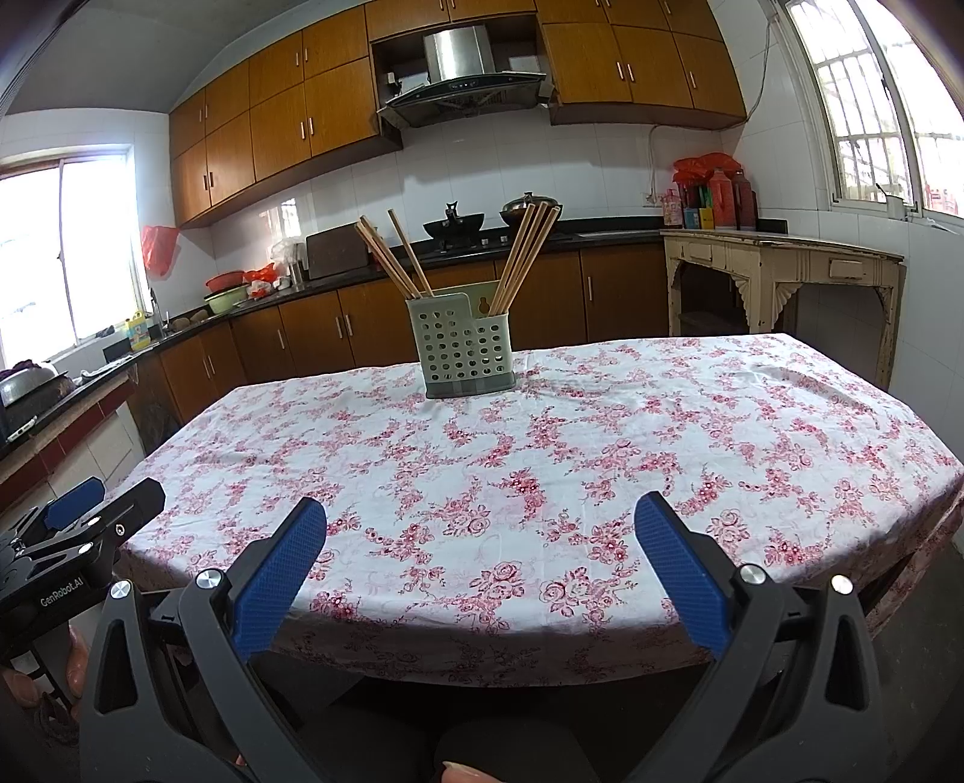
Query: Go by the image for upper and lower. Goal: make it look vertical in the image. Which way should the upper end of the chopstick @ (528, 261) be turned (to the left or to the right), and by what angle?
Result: turn it to the left by 28 degrees
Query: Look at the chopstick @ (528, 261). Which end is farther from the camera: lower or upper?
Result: the lower end
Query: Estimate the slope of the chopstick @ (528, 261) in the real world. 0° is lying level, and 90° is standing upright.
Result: 55 degrees
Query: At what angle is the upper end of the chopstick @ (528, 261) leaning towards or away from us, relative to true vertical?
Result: towards us by 15 degrees
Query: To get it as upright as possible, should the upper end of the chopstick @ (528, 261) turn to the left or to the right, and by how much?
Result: turn it to the left by 33 degrees
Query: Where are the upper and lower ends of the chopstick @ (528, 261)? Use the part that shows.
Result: (558, 206) and (499, 316)
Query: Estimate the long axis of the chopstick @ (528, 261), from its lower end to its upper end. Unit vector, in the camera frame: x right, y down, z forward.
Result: [0.39, -0.69, -0.61]
